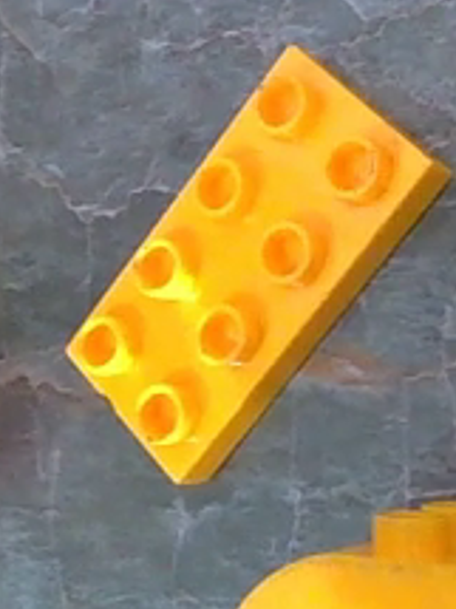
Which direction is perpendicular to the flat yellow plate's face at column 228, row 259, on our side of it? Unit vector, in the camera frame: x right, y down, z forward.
(-0.51, -0.07, -0.86)
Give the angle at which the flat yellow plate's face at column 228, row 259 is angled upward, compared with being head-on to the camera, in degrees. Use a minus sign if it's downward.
7
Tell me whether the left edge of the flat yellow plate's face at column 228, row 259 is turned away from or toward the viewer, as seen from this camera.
away from the viewer
